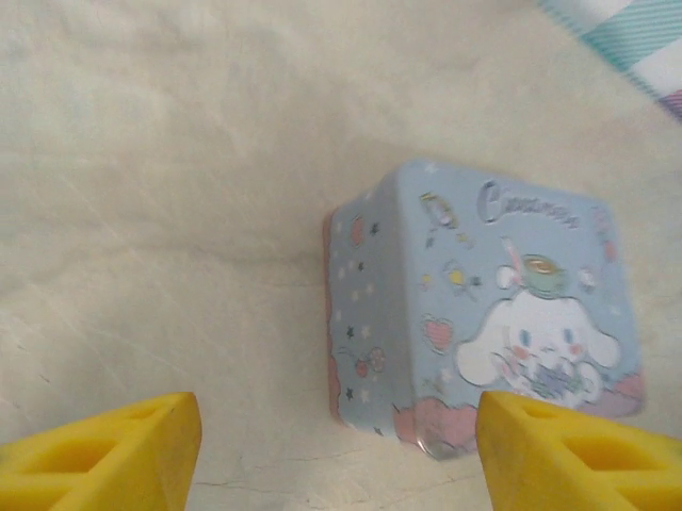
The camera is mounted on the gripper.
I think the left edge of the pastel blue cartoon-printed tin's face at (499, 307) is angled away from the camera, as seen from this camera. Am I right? no
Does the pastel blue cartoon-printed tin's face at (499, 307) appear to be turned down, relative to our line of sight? no
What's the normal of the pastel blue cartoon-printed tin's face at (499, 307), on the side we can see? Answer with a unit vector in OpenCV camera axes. [0.50, -0.19, -0.85]
